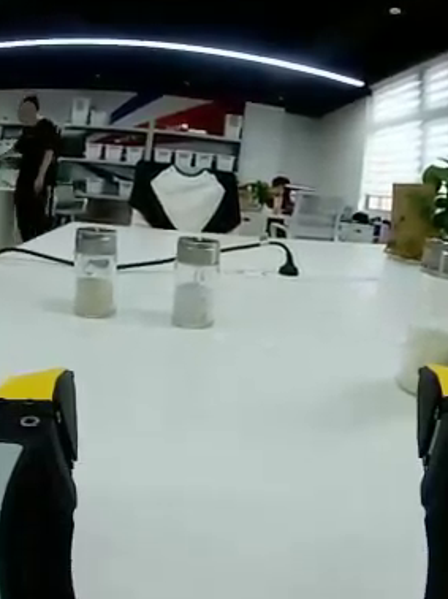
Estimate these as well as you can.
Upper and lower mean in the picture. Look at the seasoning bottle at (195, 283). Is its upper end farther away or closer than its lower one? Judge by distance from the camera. closer
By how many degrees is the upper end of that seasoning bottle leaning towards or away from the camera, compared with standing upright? 2 deg away
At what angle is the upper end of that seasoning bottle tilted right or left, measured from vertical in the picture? 4 deg right
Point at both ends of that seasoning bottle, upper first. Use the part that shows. (199, 238) and (193, 329)
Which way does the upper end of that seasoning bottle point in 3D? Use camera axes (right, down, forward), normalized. x=0.08, y=-0.96, z=-0.27
